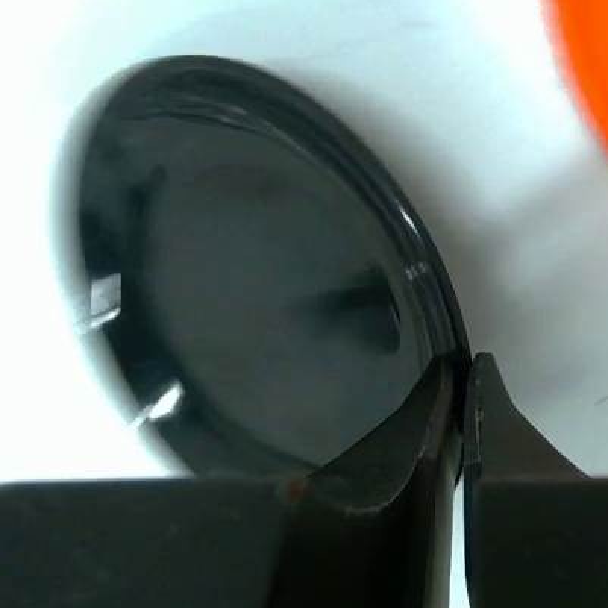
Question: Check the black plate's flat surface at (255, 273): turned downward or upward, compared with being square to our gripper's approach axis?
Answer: Up

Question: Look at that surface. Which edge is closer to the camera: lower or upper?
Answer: Upper

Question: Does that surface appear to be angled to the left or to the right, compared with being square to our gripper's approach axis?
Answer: Left

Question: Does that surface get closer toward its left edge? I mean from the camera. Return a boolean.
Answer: False

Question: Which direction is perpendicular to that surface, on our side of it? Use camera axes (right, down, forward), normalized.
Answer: (-0.56, 0.38, -0.73)

